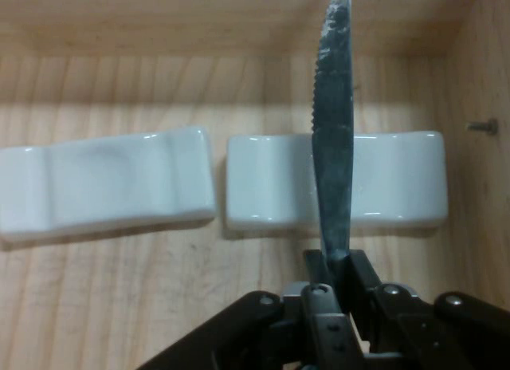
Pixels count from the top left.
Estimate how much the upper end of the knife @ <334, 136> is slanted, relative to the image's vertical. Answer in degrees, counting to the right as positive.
0
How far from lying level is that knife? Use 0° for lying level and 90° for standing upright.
17 degrees
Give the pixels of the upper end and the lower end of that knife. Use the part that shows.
<334, 0> and <335, 263>
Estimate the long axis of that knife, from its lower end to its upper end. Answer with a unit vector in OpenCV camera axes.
(0.00, -1.00, 0.03)
